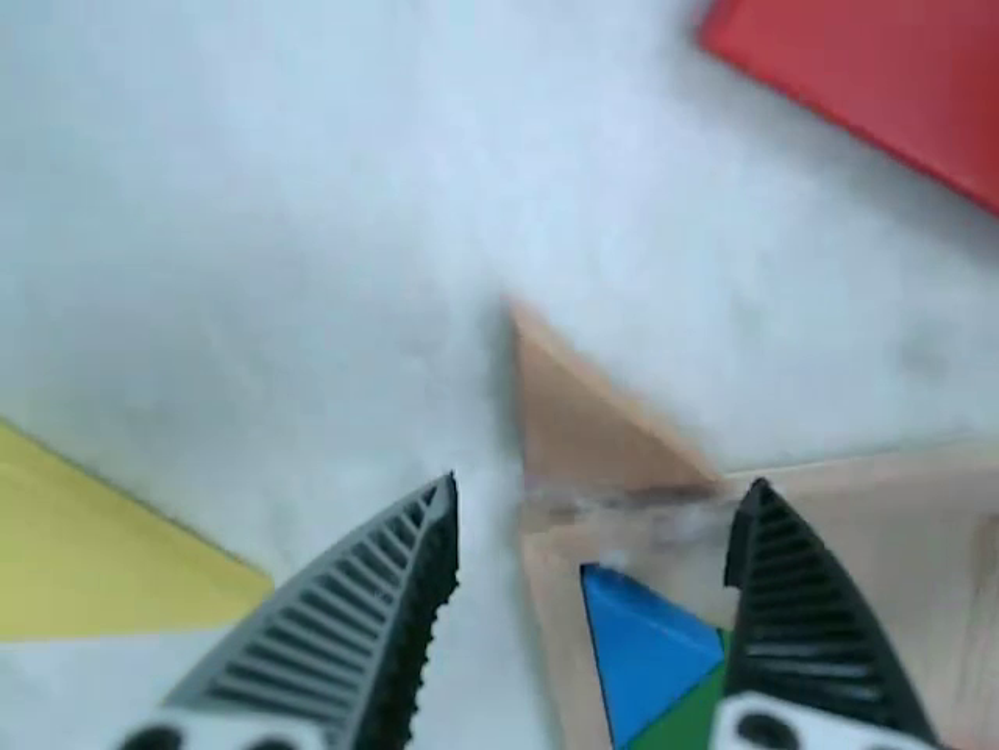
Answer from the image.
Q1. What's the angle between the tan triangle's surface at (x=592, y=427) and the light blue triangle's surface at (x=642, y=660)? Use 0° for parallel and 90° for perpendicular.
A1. 2°.

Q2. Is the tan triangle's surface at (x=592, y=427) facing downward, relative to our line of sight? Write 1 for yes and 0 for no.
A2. 1

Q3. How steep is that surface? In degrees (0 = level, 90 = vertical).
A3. 2°.

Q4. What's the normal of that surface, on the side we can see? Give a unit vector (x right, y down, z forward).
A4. [-0.04, 0.43, -0.90]

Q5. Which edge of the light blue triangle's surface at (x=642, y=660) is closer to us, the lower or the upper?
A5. The upper edge.

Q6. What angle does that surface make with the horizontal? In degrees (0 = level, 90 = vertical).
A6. 4°.

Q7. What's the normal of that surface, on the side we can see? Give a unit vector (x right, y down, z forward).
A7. [-0.06, 0.41, -0.91]

